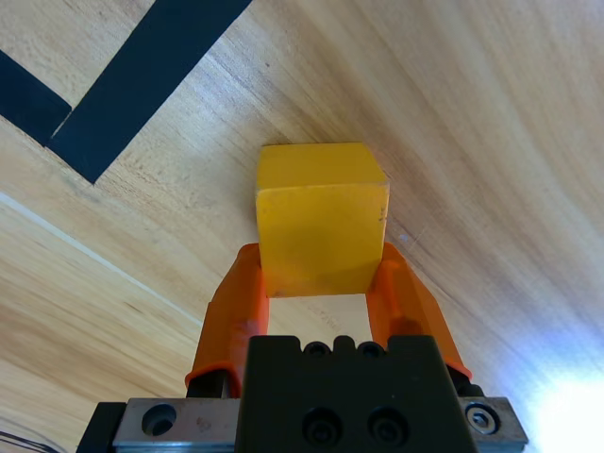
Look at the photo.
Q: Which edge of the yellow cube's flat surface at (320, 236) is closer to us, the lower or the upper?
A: Upper.
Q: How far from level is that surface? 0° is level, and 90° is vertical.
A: 3°.
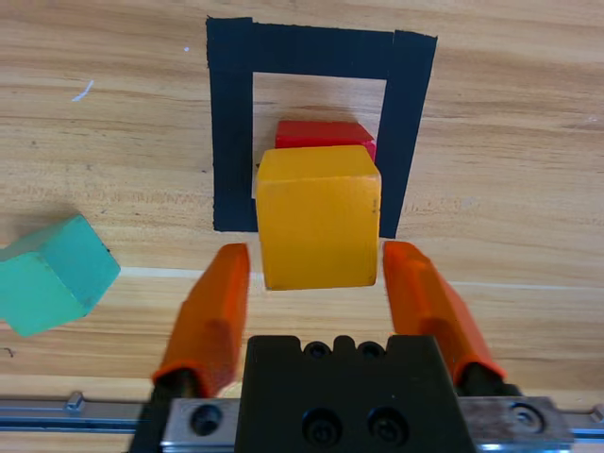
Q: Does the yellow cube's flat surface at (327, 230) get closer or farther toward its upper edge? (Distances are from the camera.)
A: Closer.
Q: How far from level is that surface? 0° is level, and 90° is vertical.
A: 0°.
